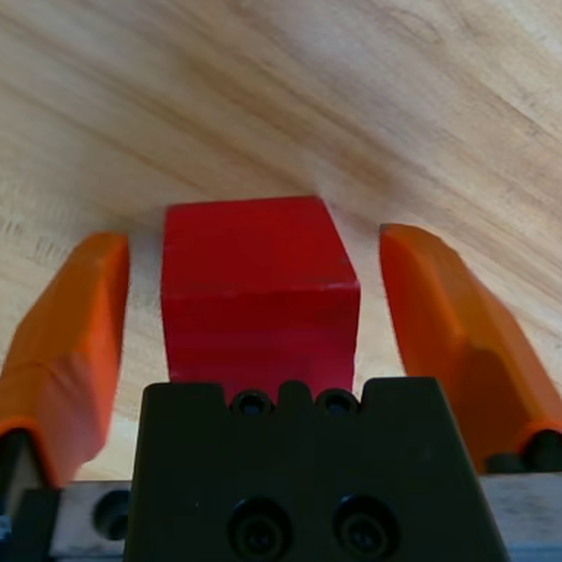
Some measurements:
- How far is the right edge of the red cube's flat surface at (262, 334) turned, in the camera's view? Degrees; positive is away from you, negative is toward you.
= 8
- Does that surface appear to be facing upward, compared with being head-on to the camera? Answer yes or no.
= no
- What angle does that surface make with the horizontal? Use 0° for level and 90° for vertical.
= 4 degrees
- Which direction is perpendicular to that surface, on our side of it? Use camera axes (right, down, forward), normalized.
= x=0.14, y=0.50, z=-0.85
